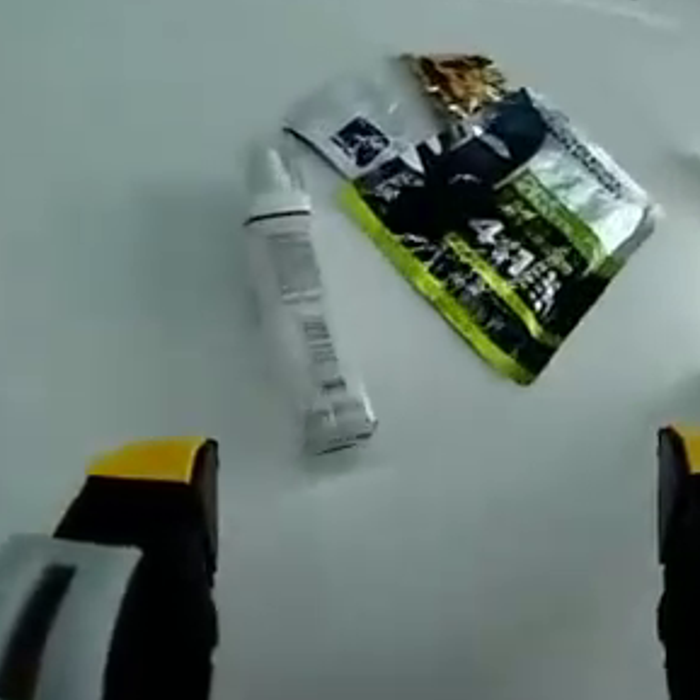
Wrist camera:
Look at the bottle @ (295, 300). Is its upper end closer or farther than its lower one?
Farther.
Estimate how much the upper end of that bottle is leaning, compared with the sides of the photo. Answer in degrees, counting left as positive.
14
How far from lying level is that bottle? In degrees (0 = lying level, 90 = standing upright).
1°.
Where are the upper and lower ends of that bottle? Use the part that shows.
(262, 149) and (337, 449)
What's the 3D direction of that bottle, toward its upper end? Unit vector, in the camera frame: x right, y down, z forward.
(-0.27, -0.91, 0.30)
